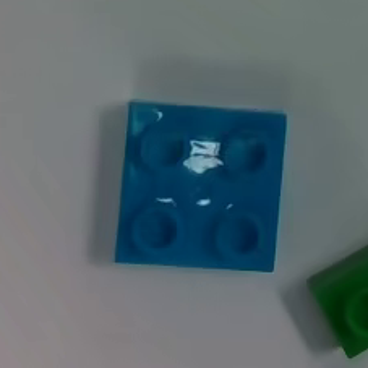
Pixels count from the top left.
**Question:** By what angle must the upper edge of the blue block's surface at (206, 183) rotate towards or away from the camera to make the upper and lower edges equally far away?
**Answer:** Turn it away from the camera by 8°.

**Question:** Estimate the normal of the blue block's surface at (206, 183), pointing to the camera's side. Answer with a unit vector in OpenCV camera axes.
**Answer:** (-0.02, 0.14, -0.99)

